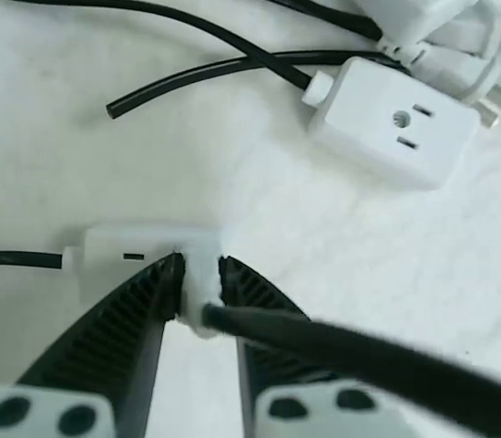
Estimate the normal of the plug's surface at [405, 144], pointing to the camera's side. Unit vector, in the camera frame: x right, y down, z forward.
x=0.07, y=0.15, z=-0.99
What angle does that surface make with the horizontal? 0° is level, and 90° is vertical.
5°.
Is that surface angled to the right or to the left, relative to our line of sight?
To the right.
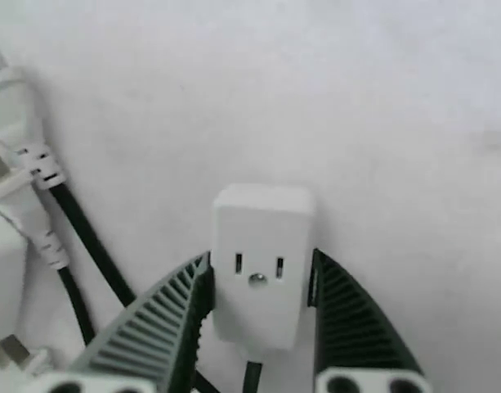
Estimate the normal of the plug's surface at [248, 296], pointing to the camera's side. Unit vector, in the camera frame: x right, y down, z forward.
x=-0.12, y=0.35, z=-0.93
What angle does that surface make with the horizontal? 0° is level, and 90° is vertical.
8°.
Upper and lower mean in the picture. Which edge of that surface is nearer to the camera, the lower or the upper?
The upper edge.
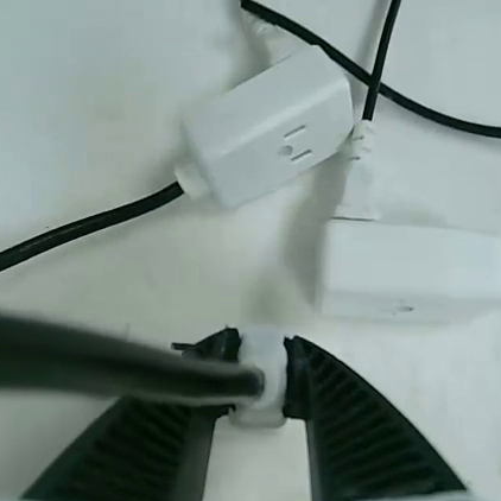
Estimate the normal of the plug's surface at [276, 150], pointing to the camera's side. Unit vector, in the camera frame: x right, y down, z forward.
x=0.40, y=0.73, z=-0.55
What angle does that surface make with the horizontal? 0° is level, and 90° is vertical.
73°.
